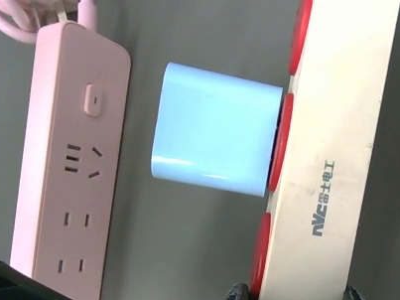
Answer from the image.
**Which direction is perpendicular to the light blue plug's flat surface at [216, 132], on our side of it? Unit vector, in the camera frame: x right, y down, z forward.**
(-0.17, -0.06, -0.98)

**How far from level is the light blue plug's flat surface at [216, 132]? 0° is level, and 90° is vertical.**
30°

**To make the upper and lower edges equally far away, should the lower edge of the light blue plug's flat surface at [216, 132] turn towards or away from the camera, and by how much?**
Turn it 6° away from the camera

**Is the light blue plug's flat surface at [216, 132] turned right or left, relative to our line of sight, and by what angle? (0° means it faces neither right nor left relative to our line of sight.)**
8° left

